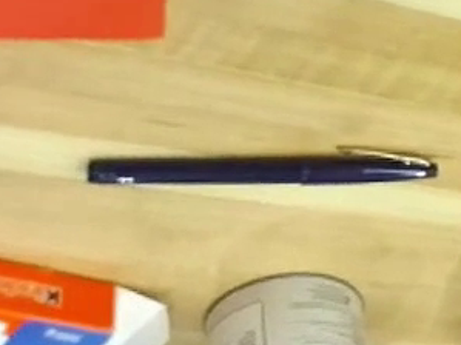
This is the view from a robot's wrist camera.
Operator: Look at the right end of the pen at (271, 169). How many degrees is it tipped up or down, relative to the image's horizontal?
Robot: up by 1°
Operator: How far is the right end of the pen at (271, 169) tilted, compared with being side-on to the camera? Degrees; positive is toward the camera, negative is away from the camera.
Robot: -6
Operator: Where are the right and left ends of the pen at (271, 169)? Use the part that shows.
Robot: (435, 166) and (87, 174)
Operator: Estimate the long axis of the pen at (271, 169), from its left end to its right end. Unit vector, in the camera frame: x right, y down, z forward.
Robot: (1.00, -0.01, 0.07)
